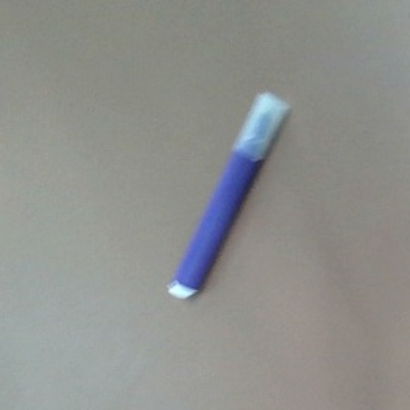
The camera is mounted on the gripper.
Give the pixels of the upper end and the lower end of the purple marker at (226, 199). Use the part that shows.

(275, 96) and (180, 299)

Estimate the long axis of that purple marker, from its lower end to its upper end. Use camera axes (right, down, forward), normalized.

[0.43, -0.88, -0.20]

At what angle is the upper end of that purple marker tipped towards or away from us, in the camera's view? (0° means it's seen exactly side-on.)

10 deg towards us

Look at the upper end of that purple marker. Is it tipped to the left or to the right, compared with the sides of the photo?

to the right

